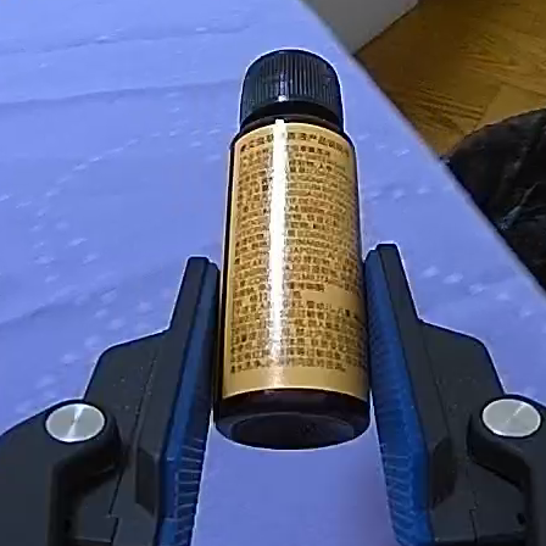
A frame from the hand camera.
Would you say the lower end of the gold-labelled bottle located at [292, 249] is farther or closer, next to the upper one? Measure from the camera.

Closer.

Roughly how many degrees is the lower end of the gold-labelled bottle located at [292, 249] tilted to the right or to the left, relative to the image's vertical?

0°.

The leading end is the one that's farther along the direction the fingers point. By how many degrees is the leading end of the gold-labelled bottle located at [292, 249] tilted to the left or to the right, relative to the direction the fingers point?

0°.

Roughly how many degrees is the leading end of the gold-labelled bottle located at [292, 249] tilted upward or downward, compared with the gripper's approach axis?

Upward by 29°.

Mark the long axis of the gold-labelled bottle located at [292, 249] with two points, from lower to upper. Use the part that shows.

[293, 448] and [290, 50]

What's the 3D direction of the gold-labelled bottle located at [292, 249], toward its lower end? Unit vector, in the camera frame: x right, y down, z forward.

(-0.01, 0.85, -0.53)

